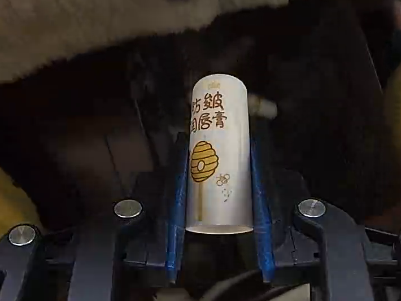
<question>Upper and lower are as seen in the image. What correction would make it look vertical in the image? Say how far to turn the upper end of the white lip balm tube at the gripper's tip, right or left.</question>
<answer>Turn it 1° left.</answer>
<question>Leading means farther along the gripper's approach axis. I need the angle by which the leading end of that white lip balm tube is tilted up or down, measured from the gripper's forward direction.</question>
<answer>39° up.</answer>
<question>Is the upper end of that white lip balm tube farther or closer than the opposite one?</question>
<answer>Farther.</answer>
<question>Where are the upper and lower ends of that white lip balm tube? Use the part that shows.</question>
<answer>(220,74) and (218,234)</answer>
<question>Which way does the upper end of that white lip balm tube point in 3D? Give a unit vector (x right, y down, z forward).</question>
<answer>(0.04, -0.94, 0.35)</answer>
